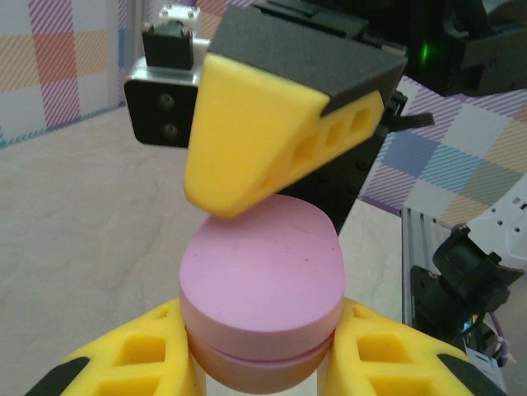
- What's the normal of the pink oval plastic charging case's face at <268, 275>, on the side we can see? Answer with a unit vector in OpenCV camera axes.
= [0.02, -0.83, -0.55]
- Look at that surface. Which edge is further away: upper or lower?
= The upper edge.
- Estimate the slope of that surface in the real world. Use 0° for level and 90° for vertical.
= 14 degrees.
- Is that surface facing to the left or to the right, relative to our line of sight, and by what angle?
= To the right by 2 degrees.
